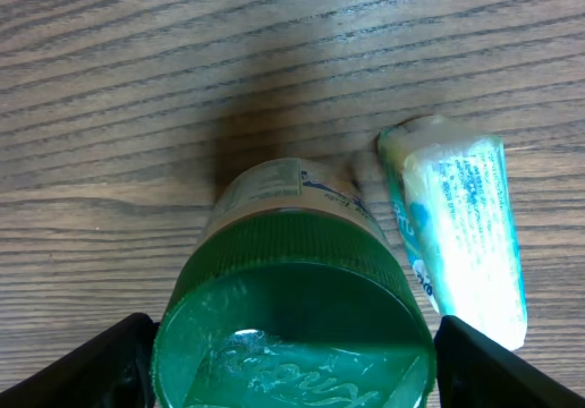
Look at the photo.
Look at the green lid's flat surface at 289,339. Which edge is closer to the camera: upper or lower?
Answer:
The upper edge.
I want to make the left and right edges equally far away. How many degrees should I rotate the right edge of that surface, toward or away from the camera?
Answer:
Turn it toward the camera by 1 degree.
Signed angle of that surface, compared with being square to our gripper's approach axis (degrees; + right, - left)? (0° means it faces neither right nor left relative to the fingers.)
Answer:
1
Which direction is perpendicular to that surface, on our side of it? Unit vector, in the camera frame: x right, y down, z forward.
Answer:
(0.03, 0.23, -0.97)
